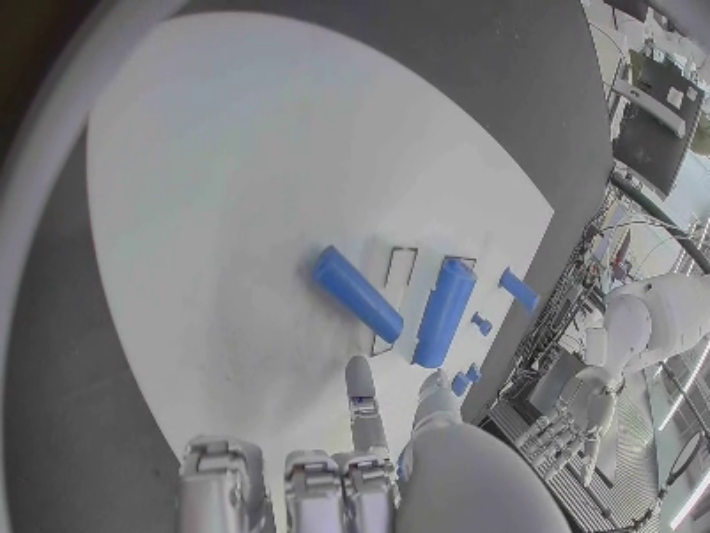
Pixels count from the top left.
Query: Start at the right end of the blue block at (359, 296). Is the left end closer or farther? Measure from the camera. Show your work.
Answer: Ends: left (319, 257); right (399, 334)
Axis, right to left (right, down, forward): [-0.68, -0.58, -0.44]
Result: Closer
